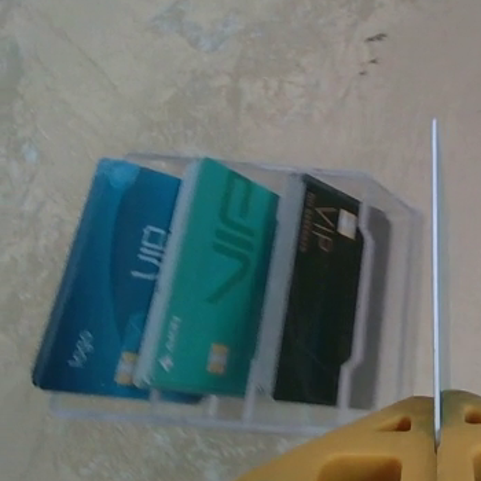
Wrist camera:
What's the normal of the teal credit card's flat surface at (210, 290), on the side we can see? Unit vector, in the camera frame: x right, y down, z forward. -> [0.58, -0.13, -0.80]
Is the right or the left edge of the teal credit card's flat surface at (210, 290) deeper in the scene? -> right
